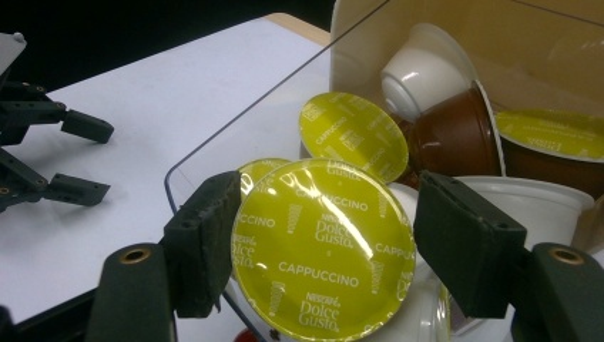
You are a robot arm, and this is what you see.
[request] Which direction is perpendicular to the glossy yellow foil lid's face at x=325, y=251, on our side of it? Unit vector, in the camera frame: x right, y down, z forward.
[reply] (-0.02, -0.23, -0.97)
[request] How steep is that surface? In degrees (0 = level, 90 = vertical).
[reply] 29°.
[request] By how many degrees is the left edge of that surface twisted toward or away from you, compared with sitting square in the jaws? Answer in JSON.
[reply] {"direction": "away", "degrees": 2}
